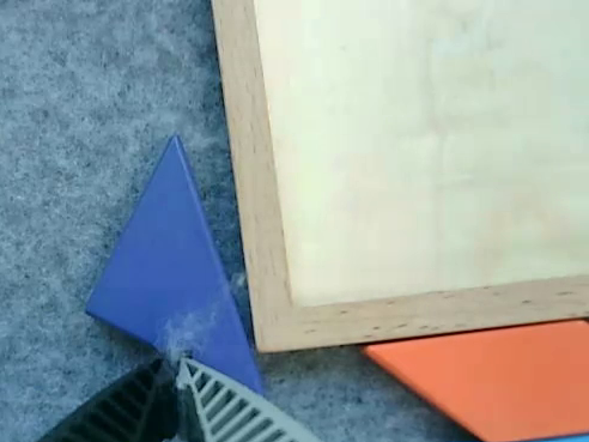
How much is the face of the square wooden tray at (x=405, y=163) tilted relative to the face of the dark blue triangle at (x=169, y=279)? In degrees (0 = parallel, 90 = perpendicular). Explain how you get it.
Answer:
Normal (right, down, forward): (0.12, -0.21, -0.97)
Other normal: (0.11, -0.20, -0.97)
Result: 1 deg
